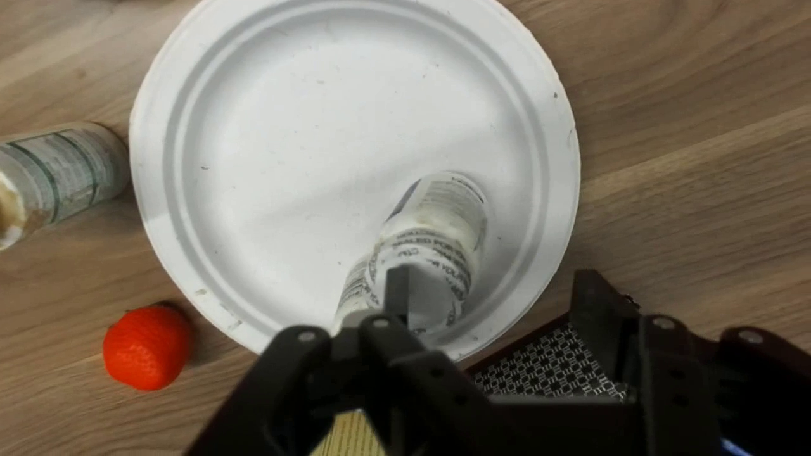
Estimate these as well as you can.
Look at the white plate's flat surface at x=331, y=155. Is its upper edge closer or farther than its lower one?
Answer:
Closer
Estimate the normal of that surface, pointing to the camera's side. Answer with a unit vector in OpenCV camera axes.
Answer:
[-0.04, 0.38, -0.92]
